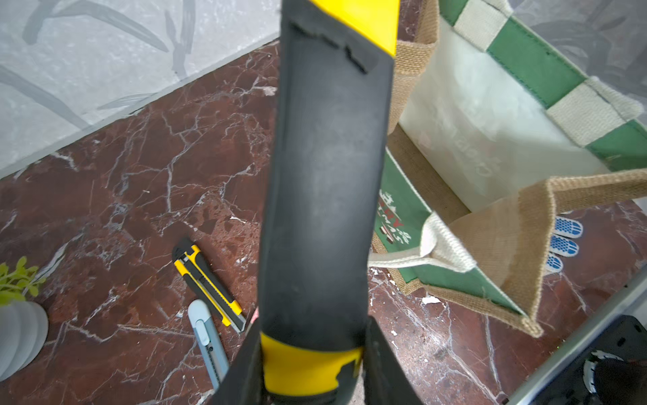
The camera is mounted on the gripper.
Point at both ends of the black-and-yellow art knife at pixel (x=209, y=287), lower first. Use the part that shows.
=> (x=243, y=330) and (x=174, y=243)
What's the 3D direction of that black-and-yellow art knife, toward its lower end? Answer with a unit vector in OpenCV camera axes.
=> x=0.70, y=0.70, z=-0.13
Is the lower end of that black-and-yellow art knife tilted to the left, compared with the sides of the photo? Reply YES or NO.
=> NO
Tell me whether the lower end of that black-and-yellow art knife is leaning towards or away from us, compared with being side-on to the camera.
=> Towards us.
